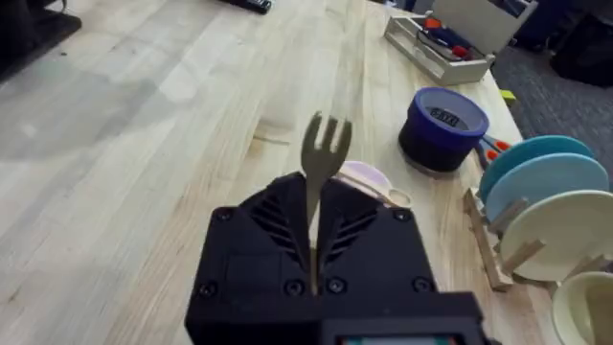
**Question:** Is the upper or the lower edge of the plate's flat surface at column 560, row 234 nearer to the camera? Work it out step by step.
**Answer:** Normal (right, down, forward): [-0.07, 0.57, -0.82]
Result: upper

